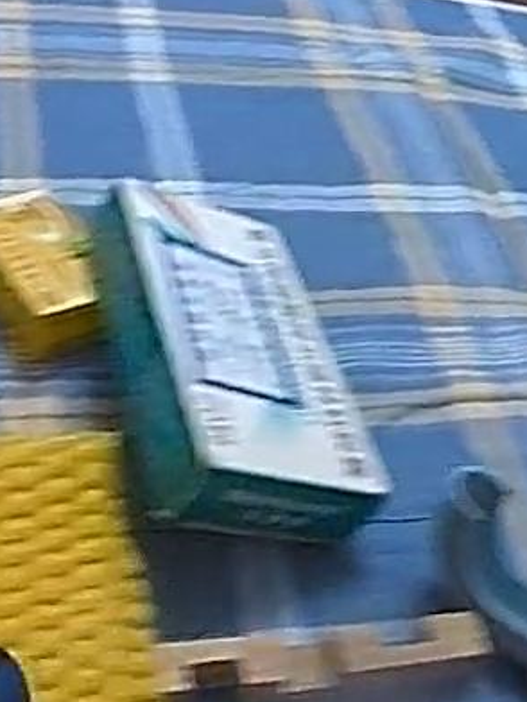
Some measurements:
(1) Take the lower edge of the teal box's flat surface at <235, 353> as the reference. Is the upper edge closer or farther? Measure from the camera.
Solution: farther
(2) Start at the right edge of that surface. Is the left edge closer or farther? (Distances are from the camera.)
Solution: closer
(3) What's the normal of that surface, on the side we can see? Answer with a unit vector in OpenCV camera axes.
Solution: (0.55, -0.65, -0.52)
